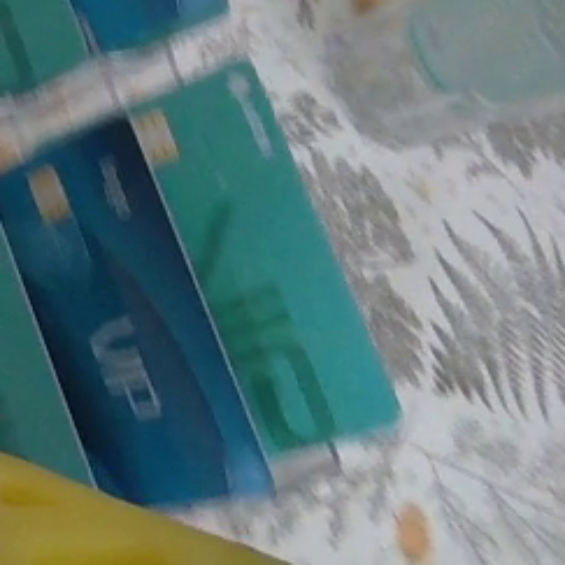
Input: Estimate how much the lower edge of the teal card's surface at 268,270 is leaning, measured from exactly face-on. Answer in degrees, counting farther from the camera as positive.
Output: 1
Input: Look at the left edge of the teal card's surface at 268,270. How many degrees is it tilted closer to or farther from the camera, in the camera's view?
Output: Closer by 4°.
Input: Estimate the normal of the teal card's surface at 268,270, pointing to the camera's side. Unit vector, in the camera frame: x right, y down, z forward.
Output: (0.09, 0.03, -1.00)
